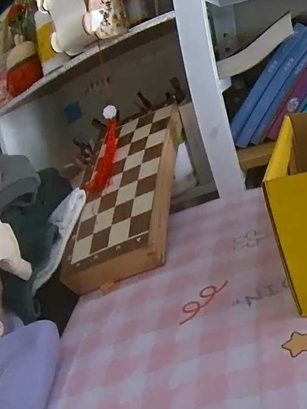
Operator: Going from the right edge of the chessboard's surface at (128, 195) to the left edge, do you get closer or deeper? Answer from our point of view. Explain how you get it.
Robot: Normal (right, down, forward): x=-0.47, y=-0.62, z=-0.63
Result: Deeper.
